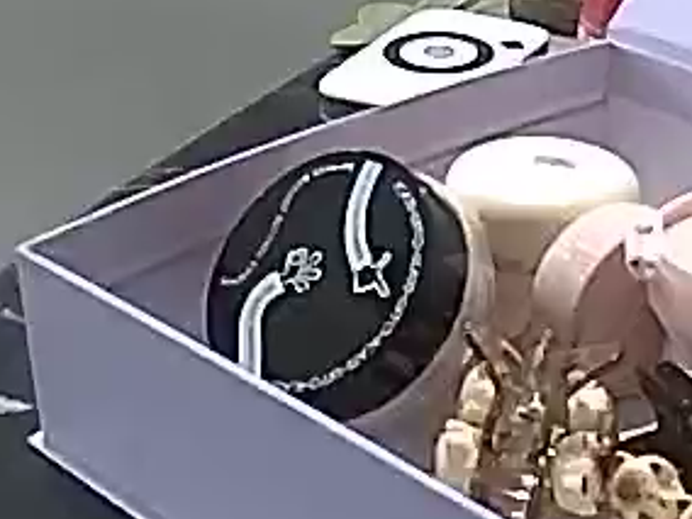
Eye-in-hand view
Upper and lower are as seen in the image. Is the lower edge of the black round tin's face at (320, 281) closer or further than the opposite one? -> closer
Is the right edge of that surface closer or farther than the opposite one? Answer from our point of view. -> closer
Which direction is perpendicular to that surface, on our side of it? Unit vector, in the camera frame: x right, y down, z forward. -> [-0.57, -0.37, -0.74]
